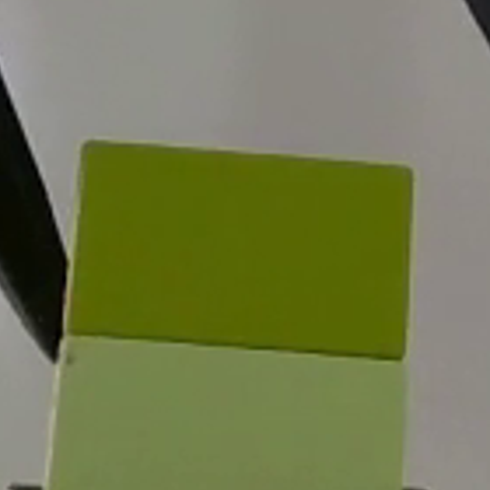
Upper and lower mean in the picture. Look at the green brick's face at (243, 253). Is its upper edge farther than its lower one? yes
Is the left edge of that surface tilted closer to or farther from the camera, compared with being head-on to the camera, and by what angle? 3 deg closer
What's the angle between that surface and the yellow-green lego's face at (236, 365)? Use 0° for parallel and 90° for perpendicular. 2 deg
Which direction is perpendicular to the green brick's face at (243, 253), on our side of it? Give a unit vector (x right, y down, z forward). (0.05, -0.35, -0.94)
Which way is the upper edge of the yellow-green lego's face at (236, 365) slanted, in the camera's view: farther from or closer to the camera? farther
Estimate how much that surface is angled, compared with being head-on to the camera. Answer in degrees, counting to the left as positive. -3
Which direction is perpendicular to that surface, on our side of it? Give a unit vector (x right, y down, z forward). (0.05, -0.32, -0.95)
